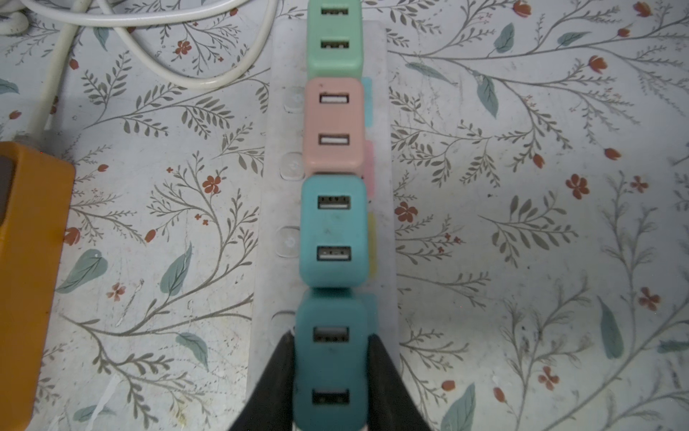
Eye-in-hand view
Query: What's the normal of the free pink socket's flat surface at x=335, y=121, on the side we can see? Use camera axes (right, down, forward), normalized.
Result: [0.06, -0.21, -0.98]
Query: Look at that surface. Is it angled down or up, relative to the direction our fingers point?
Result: Up.
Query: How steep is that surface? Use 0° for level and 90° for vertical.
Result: 1 degree.
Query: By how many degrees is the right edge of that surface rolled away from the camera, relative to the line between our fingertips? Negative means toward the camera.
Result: 0
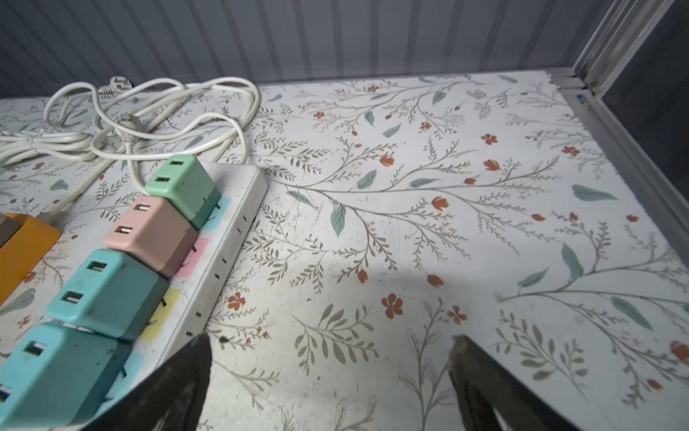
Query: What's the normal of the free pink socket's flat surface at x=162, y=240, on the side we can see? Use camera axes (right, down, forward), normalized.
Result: [0.97, 0.11, -0.20]
